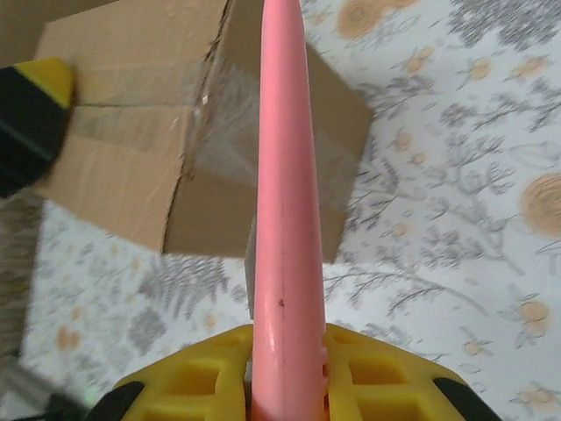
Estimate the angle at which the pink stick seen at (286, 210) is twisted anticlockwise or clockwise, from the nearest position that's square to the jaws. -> 0 degrees.
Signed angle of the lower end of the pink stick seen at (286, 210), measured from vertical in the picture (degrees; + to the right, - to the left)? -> 1
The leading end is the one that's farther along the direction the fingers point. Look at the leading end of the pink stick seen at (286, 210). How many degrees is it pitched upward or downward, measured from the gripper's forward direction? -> 52 degrees up.
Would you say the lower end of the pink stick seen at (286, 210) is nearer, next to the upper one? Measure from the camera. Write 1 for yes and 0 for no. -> 1
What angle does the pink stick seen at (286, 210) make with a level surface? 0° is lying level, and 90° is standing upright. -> 2 degrees.
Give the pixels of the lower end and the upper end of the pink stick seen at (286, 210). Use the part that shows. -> (291, 420) and (282, 0)
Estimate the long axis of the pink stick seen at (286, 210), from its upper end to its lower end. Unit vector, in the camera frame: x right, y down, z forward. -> x=0.02, y=0.97, z=-0.23
